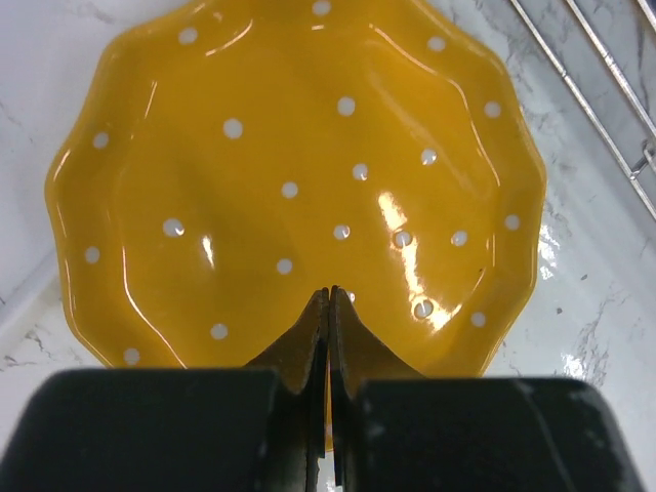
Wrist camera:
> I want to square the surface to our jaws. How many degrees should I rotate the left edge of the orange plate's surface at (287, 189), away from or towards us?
Turn it away from us by 12 deg
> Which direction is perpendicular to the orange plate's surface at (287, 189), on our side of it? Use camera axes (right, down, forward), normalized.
[0.19, 0.21, -0.96]
